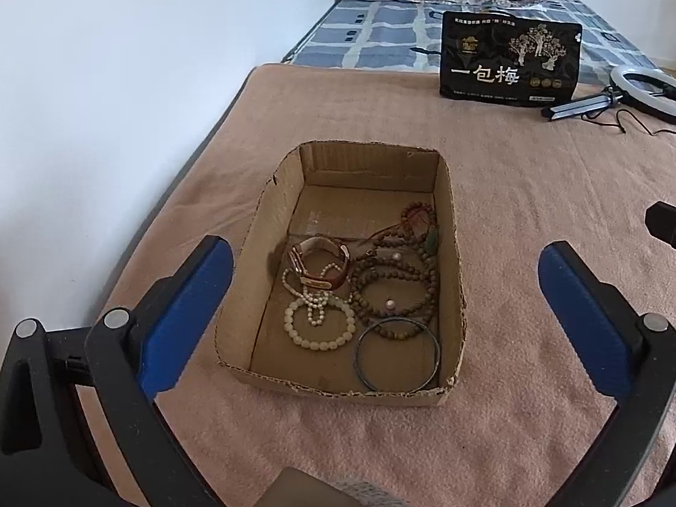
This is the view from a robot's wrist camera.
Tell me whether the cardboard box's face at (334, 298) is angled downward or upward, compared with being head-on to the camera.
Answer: up
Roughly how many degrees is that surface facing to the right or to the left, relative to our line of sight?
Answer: left by 8°
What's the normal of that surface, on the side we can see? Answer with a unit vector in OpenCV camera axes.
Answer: (-0.11, -0.58, -0.80)
